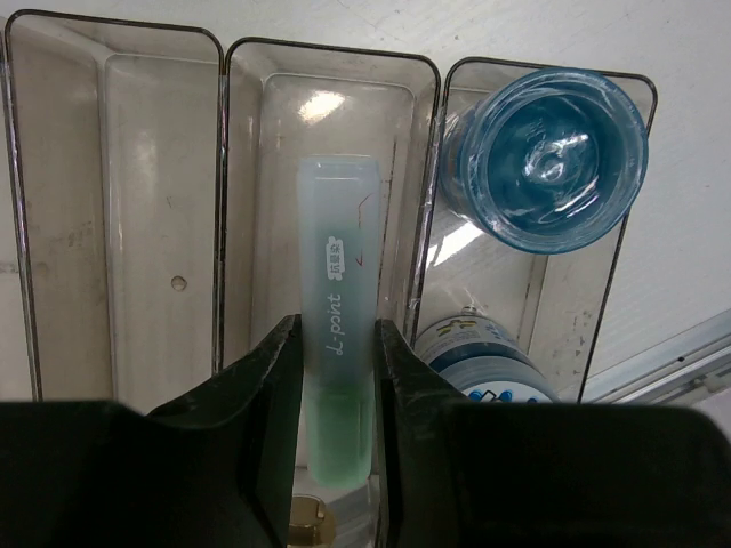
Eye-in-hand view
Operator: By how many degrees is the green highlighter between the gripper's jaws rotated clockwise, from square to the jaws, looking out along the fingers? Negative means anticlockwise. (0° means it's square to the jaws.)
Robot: 1
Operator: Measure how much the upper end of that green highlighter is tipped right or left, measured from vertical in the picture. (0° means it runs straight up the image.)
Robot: 0 degrees
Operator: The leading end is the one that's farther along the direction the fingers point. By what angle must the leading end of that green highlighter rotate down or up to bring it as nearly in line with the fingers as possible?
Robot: Turn it down by 60 degrees
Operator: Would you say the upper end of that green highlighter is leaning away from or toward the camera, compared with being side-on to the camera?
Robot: Toward
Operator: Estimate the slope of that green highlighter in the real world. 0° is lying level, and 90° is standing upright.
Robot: 6 degrees
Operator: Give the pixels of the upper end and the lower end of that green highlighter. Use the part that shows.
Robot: 338,155 and 340,488
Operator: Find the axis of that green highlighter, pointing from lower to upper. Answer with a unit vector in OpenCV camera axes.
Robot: x=0.02, y=-0.94, z=-0.35
